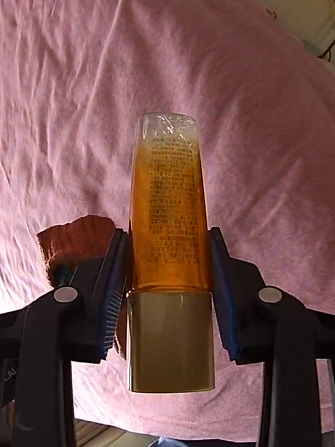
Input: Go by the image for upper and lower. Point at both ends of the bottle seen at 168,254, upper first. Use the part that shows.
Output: 166,113 and 169,392
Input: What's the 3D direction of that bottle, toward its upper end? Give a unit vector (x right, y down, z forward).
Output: (-0.01, -0.94, 0.35)
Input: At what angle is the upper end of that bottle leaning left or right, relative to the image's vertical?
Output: Left by 1 deg.
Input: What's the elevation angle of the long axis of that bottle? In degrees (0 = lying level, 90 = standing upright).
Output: 32 deg.
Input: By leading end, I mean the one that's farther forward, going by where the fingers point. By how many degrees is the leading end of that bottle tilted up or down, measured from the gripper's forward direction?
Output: Up by 43 deg.
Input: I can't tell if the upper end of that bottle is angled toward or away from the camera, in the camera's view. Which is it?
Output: Away from the camera.
